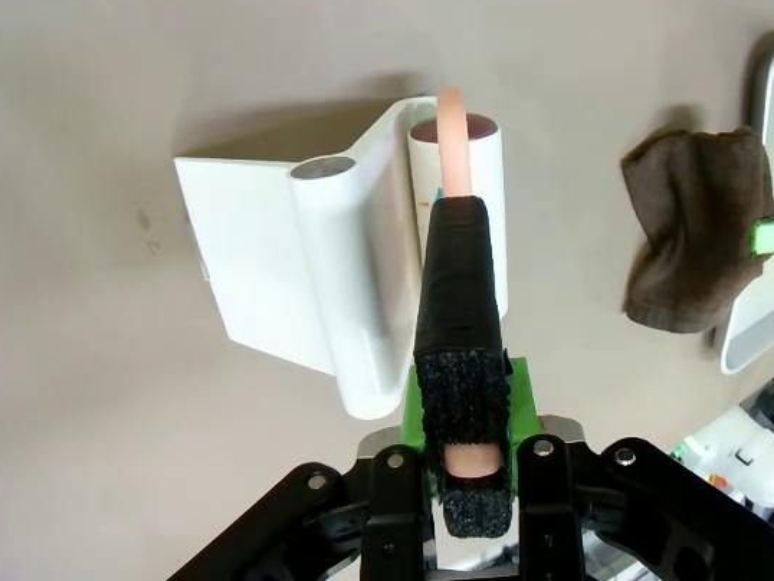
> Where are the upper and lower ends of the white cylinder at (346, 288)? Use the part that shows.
(321, 157) and (376, 418)
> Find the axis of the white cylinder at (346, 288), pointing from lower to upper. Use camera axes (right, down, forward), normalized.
(-0.14, -0.85, -0.52)
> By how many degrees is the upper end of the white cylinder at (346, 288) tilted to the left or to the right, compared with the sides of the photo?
Left by 12°.
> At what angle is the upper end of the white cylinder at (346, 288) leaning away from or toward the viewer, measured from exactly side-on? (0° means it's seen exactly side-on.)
Toward by 32°.
